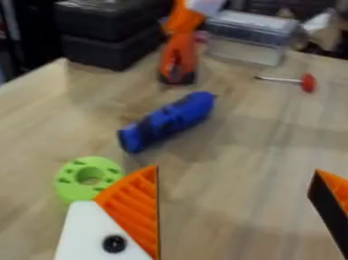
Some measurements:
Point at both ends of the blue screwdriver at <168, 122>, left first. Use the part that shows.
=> <121, 146> and <215, 97>
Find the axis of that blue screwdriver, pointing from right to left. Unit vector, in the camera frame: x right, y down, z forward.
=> [-0.72, 0.38, -0.58]
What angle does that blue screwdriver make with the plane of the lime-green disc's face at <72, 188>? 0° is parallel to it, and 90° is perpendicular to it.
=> 1°
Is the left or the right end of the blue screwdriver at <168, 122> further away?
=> Right
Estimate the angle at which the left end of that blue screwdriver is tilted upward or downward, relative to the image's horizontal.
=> 27° down
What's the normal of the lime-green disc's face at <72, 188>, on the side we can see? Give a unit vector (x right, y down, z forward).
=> [0.02, -0.85, -0.53]
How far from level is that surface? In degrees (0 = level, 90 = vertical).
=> 2°
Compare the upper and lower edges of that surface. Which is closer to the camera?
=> Lower
